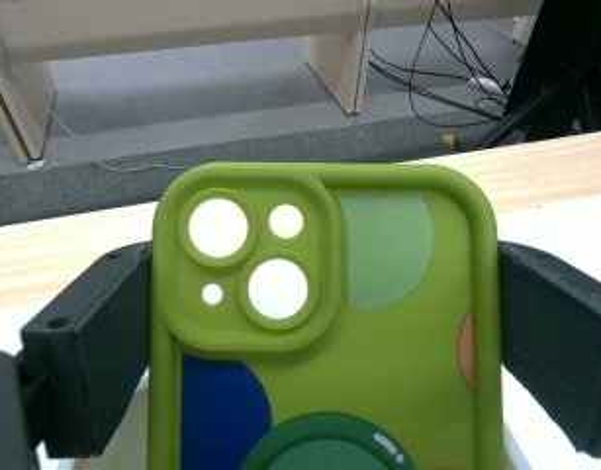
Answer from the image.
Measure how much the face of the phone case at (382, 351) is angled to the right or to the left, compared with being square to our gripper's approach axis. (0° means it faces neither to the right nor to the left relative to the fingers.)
right by 1 deg

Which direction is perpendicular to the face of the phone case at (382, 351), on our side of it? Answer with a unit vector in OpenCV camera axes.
x=0.05, y=-0.05, z=-1.00

